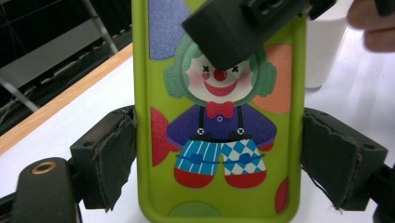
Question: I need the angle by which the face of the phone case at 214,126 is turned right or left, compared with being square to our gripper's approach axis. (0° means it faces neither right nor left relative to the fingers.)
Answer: Left by 1 degree

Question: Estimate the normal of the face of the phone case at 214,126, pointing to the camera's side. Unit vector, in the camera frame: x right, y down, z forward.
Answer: (-0.02, 0.03, -1.00)

